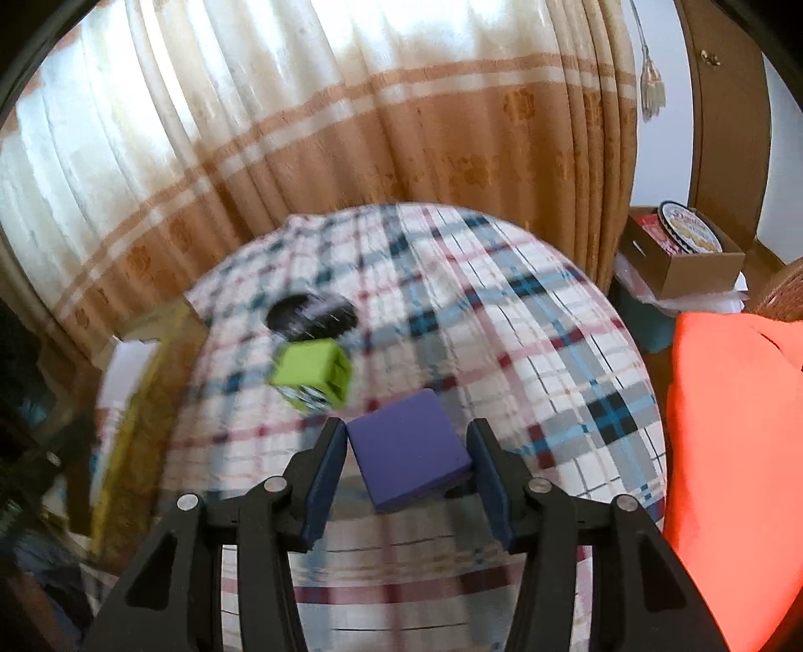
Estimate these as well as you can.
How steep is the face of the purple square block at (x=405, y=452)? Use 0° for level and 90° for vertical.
10 degrees
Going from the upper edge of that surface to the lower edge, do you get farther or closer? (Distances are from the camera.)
closer
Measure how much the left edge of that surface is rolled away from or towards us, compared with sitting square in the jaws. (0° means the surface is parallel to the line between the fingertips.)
8 degrees away from us
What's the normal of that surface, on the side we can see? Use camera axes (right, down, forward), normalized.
x=-0.14, y=-0.73, z=-0.67
